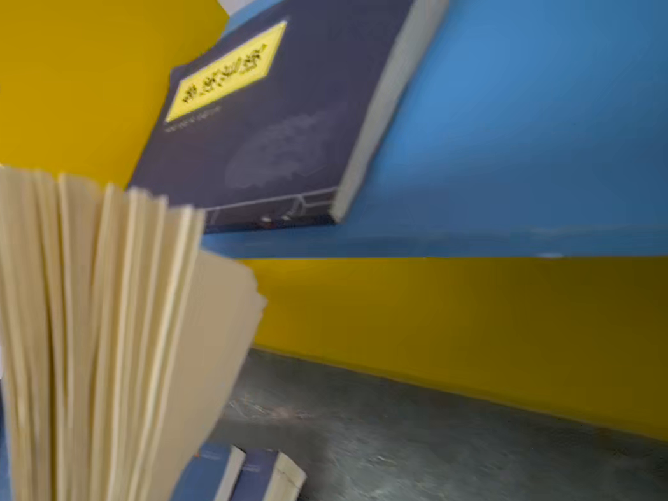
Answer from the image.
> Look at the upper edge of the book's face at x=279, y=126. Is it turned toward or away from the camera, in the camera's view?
Away from the camera
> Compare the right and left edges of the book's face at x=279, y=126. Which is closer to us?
The right edge
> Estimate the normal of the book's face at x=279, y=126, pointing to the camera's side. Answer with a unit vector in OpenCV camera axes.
[-0.48, -0.49, -0.72]
